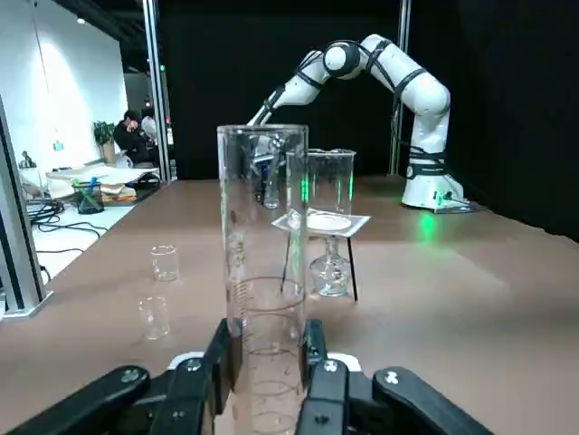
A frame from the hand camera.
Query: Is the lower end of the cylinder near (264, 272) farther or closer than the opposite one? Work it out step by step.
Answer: Ends: lower (272, 434); upper (258, 125)
Axis, upper to lower (right, down, forward): x=0.03, y=0.98, z=0.21
Result: Farther.
